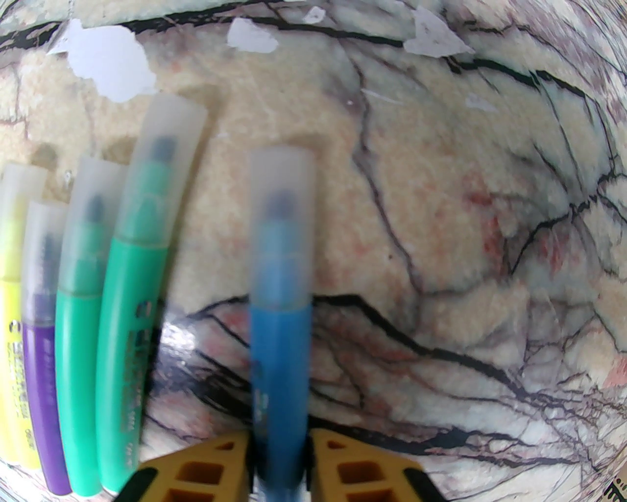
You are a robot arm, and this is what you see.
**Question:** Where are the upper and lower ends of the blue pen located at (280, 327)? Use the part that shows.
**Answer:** (283, 146) and (277, 501)

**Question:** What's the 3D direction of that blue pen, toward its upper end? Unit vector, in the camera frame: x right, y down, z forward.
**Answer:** (0.02, -1.00, -0.06)

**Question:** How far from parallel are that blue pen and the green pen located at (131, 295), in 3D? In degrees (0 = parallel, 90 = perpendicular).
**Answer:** 15°.

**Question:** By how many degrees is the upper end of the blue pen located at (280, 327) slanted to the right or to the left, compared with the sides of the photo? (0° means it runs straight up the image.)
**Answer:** Right by 1°.

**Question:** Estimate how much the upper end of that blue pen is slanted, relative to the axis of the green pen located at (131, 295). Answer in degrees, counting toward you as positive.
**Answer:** -1

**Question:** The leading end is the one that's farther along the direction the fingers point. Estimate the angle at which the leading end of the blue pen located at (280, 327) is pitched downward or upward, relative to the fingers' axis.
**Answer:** Up by 67°.

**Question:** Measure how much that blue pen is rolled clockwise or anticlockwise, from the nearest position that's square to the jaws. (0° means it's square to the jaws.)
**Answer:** Clockwise by 2°.

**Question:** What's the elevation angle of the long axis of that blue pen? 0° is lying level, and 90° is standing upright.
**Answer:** 4°.

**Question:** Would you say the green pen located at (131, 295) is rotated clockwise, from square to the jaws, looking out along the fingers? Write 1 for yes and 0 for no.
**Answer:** 1

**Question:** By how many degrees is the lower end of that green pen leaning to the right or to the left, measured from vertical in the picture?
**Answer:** Left by 9°.

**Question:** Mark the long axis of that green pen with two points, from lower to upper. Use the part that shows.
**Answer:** (120, 493) and (183, 98)

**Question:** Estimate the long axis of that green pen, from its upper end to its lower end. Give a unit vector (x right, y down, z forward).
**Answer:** (-0.27, 0.96, 0.05)

